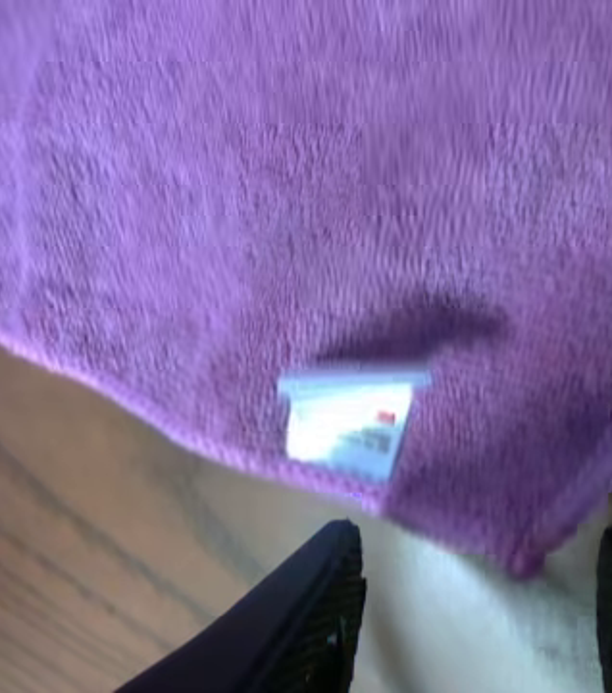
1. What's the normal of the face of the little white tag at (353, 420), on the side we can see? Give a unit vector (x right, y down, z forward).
x=-0.54, y=0.06, z=-0.84
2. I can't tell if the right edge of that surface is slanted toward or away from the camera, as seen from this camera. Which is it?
toward the camera
